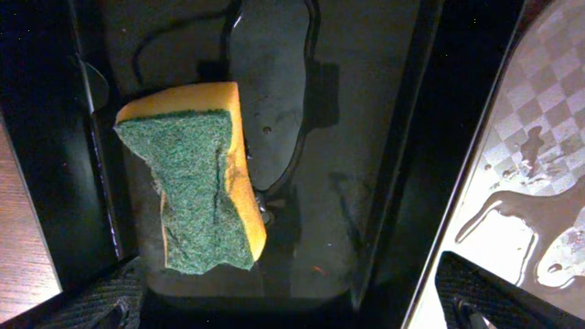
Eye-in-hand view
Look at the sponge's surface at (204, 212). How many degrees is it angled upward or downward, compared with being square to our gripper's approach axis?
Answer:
up by 2°
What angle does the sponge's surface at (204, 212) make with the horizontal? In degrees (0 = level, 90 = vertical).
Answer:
2°
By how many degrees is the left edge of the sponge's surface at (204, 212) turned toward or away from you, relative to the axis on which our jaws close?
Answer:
toward by 4°
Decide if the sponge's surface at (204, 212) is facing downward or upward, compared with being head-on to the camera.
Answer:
down
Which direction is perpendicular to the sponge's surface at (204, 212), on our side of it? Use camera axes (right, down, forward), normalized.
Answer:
(0.07, 0.41, -0.91)
